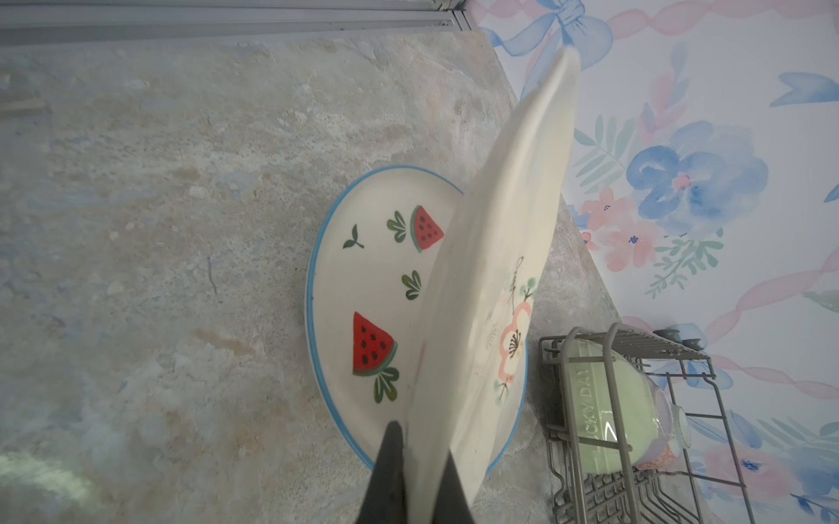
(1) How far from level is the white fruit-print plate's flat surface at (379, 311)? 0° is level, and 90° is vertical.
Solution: 4°
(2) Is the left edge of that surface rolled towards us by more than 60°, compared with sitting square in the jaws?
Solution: No
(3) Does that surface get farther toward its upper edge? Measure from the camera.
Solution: Yes
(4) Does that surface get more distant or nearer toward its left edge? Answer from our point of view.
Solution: Nearer
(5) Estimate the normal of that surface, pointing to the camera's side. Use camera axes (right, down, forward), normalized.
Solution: x=0.69, y=-0.26, z=-0.67
